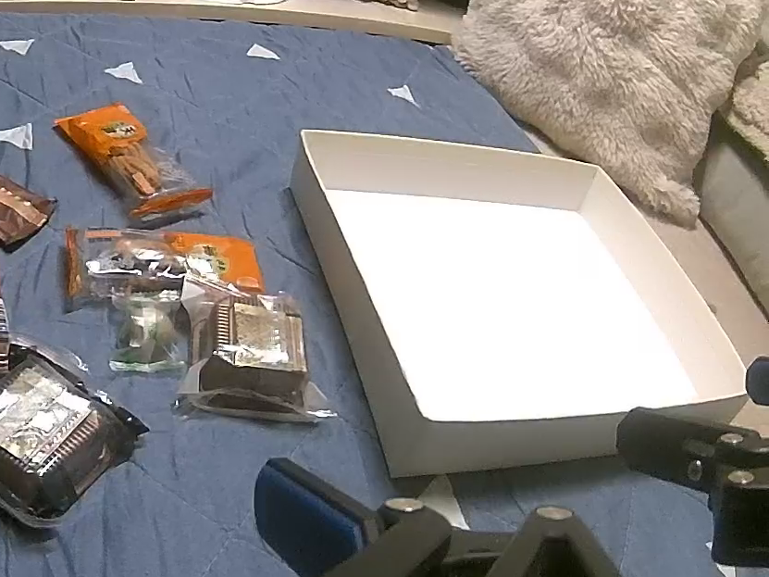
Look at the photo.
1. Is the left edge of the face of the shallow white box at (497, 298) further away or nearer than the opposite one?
Nearer.
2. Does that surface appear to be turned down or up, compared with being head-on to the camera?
Up.
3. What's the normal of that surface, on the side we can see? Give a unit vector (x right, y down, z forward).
[0.32, -0.73, -0.60]
